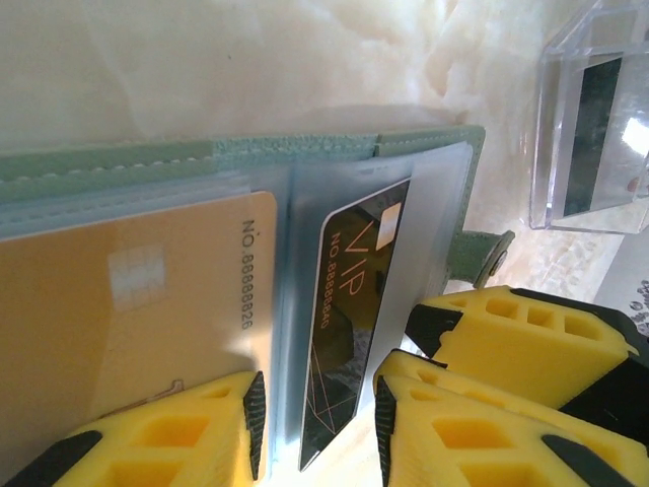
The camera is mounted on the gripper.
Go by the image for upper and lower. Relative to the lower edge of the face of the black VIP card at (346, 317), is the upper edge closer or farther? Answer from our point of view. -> Closer
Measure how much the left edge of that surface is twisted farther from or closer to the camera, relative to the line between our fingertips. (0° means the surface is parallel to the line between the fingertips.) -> 47 degrees closer
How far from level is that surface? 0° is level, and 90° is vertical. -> 5 degrees
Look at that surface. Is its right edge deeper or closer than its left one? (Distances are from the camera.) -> Deeper
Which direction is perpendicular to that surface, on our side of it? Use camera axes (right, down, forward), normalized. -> [0.74, 0.36, -0.57]
